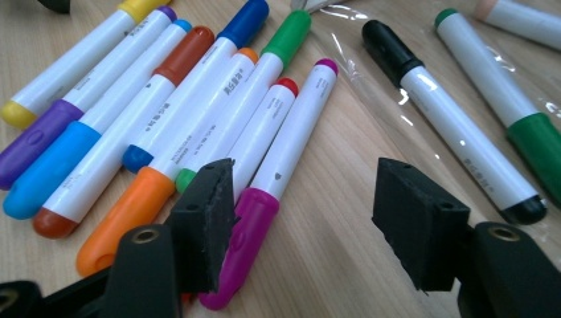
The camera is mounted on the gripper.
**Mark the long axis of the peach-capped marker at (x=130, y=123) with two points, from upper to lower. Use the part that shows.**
(x=206, y=26) and (x=43, y=235)

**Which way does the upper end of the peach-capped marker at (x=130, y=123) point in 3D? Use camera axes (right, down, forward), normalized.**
(0.38, -0.82, 0.42)

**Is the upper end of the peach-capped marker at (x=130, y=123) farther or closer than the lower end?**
Farther.

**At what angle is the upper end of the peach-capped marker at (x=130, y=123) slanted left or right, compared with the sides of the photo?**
38 degrees right.

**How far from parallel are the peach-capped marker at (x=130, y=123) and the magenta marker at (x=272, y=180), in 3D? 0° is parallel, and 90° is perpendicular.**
3 degrees.

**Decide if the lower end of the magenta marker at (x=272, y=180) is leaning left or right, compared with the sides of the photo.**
Left.

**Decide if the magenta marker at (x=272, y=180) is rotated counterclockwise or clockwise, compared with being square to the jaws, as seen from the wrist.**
Clockwise.

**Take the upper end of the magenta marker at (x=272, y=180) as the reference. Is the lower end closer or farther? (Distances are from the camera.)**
Closer.

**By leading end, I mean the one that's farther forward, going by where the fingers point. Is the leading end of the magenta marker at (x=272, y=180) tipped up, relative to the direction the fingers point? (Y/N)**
Y

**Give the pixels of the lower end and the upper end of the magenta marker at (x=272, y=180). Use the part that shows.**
(x=213, y=310) and (x=327, y=58)

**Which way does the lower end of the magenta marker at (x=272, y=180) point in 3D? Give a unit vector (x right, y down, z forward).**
(-0.37, 0.80, -0.47)

